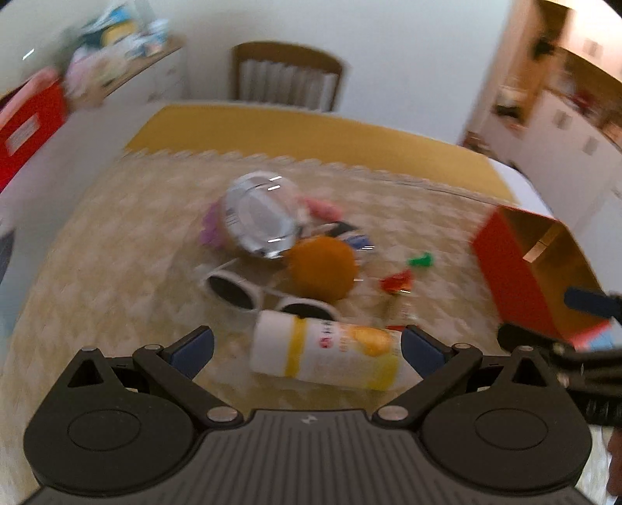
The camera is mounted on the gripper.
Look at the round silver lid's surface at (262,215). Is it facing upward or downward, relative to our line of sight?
Upward.
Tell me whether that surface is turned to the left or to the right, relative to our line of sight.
To the right.
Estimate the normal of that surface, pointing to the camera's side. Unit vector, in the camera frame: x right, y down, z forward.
[0.58, -0.23, -0.78]
